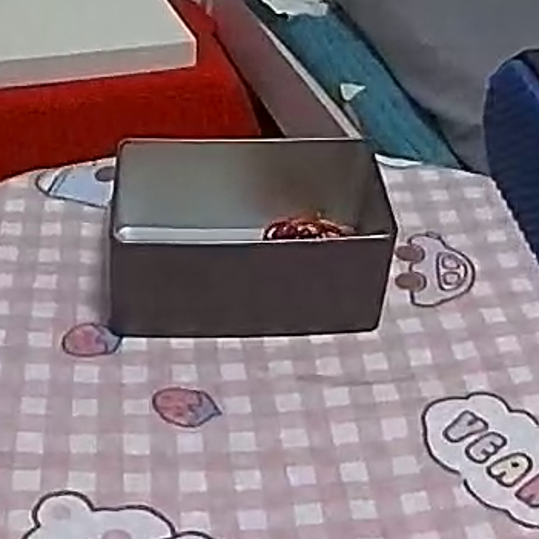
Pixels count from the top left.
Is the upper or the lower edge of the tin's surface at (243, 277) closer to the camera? Upper.
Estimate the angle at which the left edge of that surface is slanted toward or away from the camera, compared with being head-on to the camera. 5 deg toward.
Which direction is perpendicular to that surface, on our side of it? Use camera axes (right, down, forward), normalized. [0.09, 0.65, -0.76]
